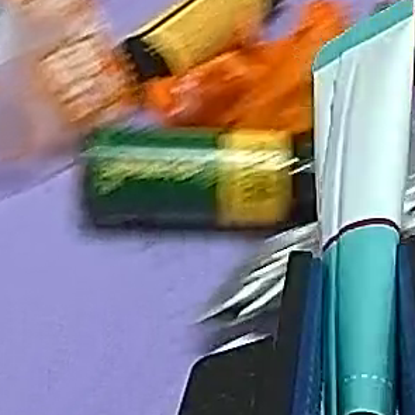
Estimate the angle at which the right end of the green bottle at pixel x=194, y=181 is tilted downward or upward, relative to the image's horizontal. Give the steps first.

Ends: right x=311, y=185; left x=78, y=176
Result: 2° downward

